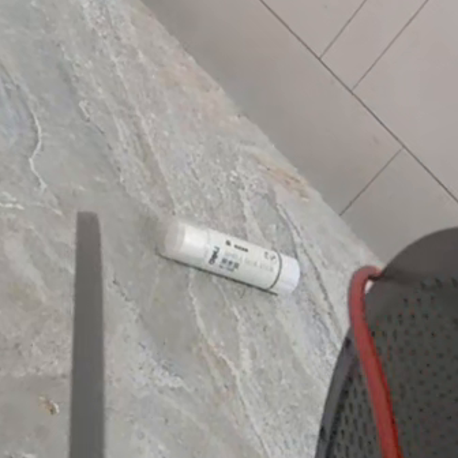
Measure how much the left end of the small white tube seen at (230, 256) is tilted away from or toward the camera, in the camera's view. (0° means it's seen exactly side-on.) toward by 29 degrees
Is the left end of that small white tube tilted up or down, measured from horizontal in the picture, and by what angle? up by 18 degrees
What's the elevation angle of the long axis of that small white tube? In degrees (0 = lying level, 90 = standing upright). 2 degrees
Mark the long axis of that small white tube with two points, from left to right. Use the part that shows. (162, 234) and (299, 279)
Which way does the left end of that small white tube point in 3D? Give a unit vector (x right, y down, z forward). [-0.84, -0.26, -0.47]
